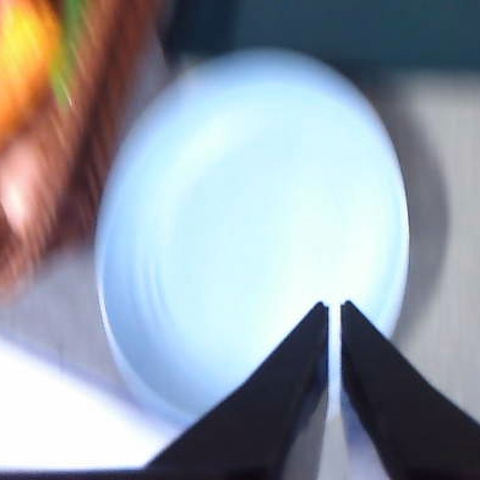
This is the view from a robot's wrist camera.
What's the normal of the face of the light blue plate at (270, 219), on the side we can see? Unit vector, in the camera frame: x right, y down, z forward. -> x=-0.59, y=-0.12, z=-0.80
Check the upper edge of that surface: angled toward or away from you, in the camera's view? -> Away.
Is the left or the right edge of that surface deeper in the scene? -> Left.
